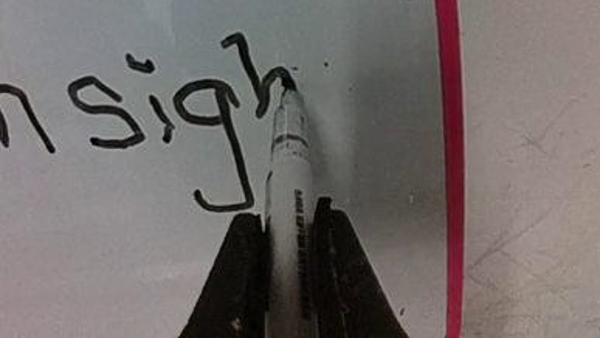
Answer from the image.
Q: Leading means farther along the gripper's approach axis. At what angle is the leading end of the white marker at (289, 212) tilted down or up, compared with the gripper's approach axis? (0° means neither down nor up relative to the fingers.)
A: down by 15 degrees
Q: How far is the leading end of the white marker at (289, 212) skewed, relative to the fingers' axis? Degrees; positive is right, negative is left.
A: 0
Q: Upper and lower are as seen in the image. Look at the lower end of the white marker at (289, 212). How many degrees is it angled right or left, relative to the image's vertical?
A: 0 degrees
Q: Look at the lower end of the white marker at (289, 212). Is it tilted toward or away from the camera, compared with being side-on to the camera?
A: toward the camera
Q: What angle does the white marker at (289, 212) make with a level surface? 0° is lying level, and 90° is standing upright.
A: 32 degrees
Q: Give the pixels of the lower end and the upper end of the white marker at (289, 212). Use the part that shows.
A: (289, 337) and (290, 87)
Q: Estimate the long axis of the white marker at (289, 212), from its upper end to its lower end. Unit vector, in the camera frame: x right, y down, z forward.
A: (0.02, 0.54, -0.84)
